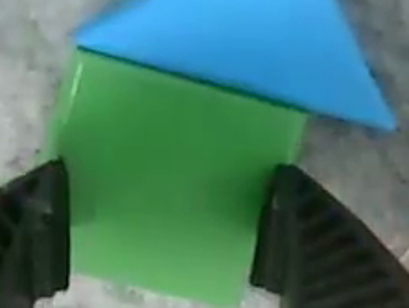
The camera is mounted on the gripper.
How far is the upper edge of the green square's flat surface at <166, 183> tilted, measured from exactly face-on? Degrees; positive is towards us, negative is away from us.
25
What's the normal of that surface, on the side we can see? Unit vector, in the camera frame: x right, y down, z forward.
(0.01, 0.40, -0.92)
